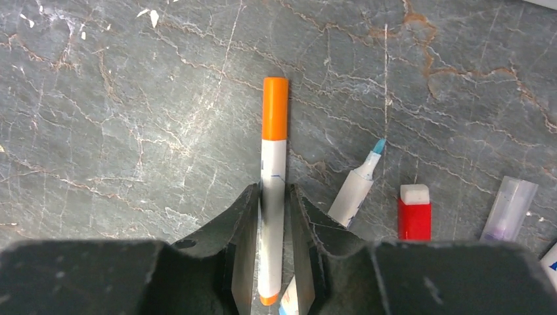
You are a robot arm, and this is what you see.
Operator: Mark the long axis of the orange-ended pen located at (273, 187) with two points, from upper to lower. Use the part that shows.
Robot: (277, 77) and (268, 305)
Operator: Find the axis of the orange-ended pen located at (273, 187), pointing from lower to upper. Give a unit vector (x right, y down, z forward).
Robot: [0.04, -0.98, -0.18]
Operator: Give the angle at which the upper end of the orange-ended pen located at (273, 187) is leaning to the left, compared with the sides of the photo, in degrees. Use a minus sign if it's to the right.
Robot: -2
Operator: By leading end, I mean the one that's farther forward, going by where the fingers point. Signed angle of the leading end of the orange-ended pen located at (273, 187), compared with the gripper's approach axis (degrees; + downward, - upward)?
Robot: -50
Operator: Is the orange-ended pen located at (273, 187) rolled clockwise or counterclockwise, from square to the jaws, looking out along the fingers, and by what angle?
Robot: CW by 3 degrees
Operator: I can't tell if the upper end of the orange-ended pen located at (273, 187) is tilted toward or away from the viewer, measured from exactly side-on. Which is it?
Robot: Toward
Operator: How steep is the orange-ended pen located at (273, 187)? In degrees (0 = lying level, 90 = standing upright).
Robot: 0 degrees
